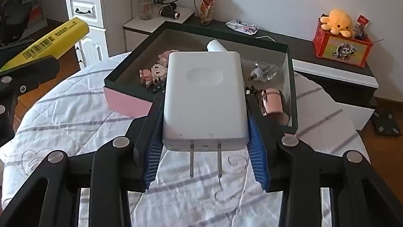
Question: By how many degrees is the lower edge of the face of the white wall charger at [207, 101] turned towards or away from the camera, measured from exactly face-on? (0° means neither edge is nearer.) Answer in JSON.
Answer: {"direction": "towards", "degrees": 24}

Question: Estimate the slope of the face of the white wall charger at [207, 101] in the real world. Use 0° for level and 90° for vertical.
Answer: 23°

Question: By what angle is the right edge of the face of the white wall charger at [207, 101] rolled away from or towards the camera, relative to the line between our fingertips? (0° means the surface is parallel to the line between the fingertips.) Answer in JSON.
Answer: {"direction": "away", "degrees": 1}

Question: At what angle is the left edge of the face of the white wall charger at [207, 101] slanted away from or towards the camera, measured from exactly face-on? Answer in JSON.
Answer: {"direction": "towards", "degrees": 3}

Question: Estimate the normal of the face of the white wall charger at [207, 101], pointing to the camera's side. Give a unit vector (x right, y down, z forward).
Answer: x=0.02, y=-0.35, z=-0.94

